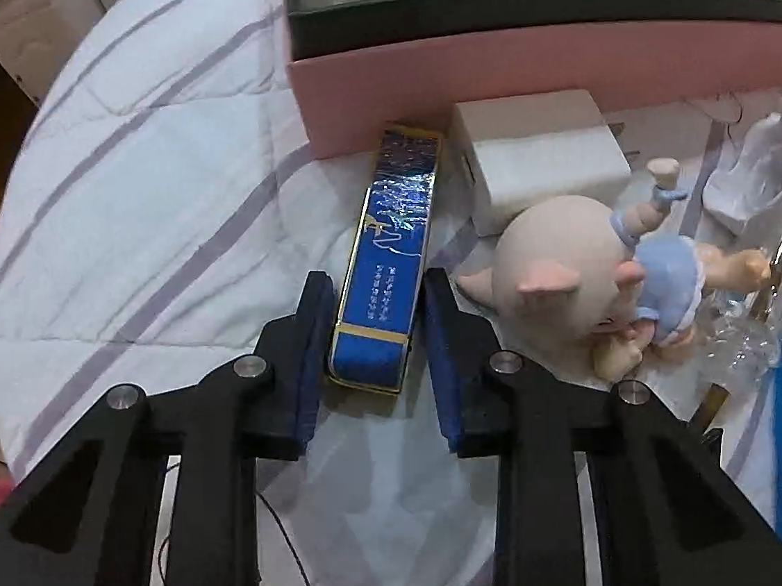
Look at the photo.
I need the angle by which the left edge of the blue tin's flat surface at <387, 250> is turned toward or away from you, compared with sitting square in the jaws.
3 degrees away
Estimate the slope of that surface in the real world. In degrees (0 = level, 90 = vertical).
2 degrees
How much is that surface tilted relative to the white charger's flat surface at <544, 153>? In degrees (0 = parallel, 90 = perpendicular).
1 degree
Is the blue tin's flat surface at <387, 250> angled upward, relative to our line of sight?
yes
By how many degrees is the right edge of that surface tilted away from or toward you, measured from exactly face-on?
0 degrees
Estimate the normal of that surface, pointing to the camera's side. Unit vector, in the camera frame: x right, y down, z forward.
(0.01, -0.26, -0.97)
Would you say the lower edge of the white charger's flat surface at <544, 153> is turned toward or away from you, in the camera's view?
toward
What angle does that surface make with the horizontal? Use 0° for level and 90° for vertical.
1 degree
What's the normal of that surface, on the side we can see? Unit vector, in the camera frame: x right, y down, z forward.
(0.00, -0.27, -0.96)
